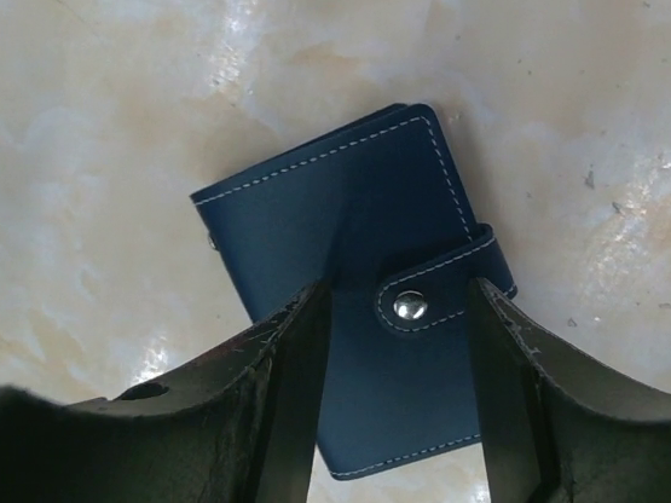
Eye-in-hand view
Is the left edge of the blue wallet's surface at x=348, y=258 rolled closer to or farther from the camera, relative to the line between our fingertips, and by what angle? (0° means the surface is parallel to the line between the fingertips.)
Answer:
6 degrees farther.
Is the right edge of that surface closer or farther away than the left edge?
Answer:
Closer.
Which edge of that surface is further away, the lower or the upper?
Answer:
Lower.
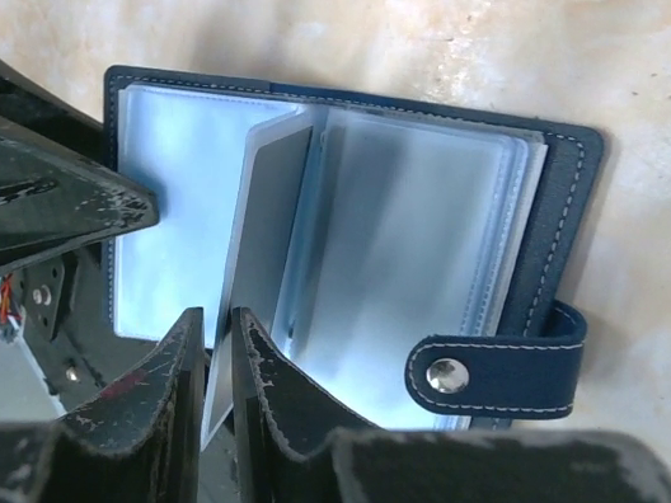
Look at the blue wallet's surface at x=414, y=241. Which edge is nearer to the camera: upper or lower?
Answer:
Upper.
